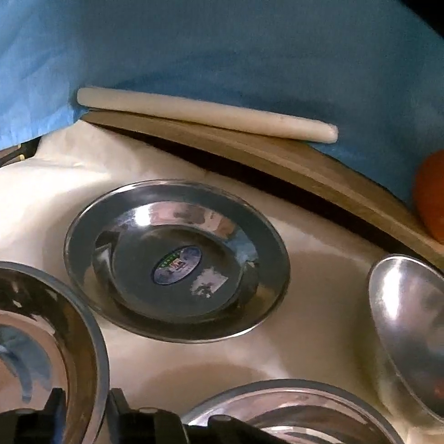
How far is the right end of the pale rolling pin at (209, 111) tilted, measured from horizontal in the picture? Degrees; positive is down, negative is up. 10
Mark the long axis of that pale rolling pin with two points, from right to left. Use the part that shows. (336, 145) and (76, 100)
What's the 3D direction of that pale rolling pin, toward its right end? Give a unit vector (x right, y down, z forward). x=0.97, y=0.23, z=-0.05
